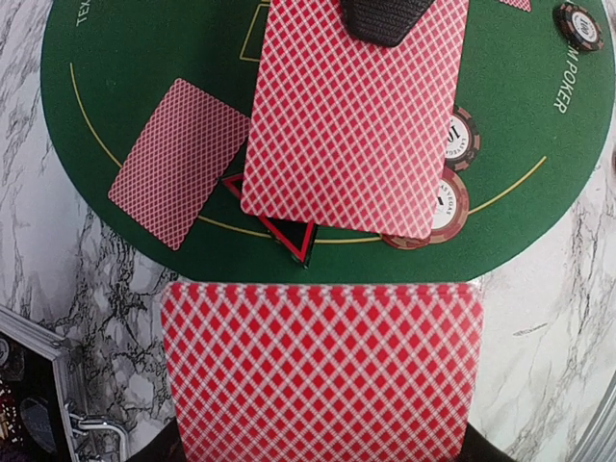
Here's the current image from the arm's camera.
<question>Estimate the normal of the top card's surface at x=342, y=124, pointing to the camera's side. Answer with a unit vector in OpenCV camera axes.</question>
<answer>x=-0.08, y=0.28, z=-0.96</answer>
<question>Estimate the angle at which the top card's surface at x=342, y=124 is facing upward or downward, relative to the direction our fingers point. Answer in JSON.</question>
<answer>{"direction": "up", "degrees": 7}</answer>
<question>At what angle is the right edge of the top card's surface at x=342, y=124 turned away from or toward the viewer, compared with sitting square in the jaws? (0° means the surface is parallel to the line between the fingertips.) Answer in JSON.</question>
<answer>{"direction": "toward", "degrees": 3}</answer>
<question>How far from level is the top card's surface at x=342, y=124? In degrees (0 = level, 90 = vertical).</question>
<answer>13°</answer>
